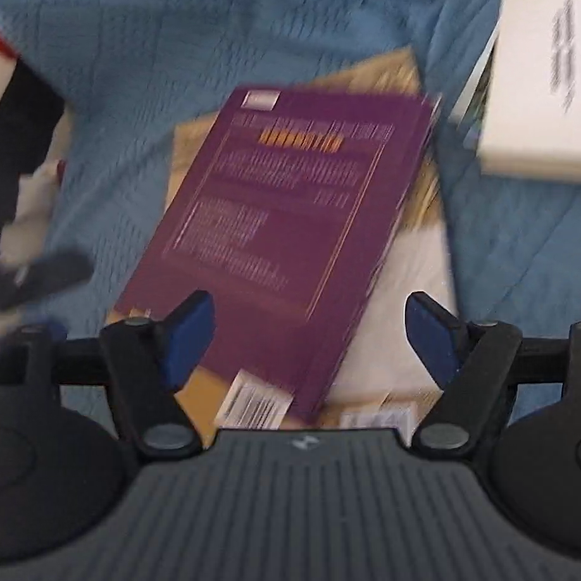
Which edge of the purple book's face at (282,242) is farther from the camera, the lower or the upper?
The upper edge.
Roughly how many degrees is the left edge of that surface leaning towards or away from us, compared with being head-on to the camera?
Away from us by 33 deg.
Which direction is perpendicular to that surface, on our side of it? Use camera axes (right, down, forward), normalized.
x=-0.48, y=-0.33, z=-0.81
